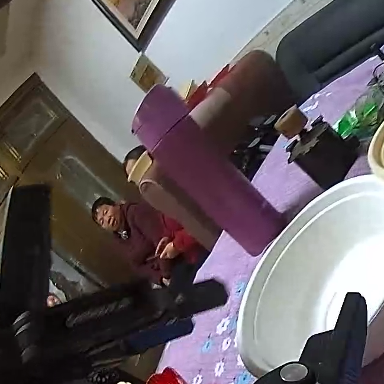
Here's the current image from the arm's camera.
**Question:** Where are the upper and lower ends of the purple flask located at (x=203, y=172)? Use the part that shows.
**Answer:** (x=142, y=97) and (x=270, y=243)

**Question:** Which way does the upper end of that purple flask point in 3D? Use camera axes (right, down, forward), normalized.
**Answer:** [-0.70, -0.71, -0.07]

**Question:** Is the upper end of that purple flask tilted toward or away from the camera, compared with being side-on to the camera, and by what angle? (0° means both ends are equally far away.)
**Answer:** 3 deg toward

